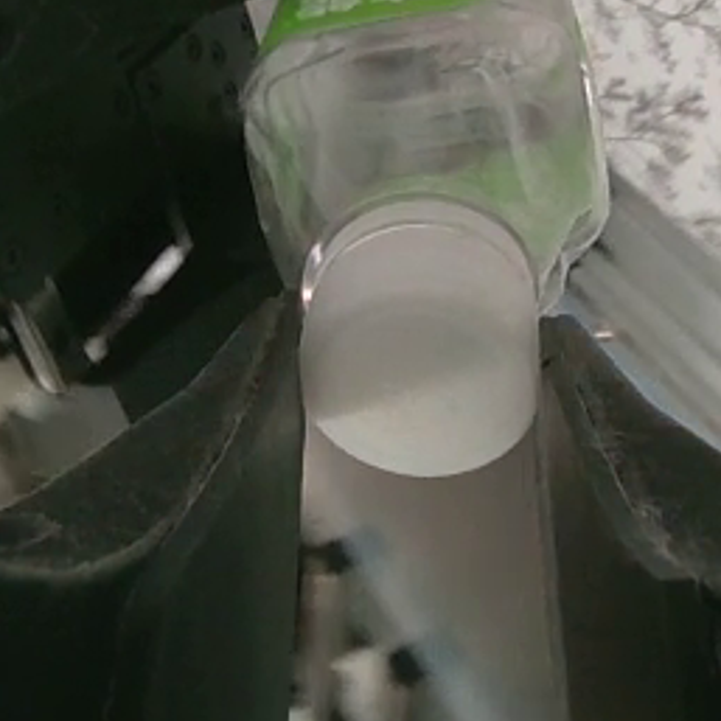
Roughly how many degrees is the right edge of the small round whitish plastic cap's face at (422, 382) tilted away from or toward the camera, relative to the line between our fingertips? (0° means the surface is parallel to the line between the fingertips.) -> 1 degree away.
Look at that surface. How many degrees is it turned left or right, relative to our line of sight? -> 1 degree left.
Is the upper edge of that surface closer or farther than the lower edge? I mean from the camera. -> Closer.
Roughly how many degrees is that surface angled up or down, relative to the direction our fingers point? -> 28 degrees up.
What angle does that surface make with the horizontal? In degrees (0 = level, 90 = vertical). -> 57 degrees.
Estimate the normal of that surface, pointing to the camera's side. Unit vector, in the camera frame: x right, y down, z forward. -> [-0.06, 0.51, -0.86]
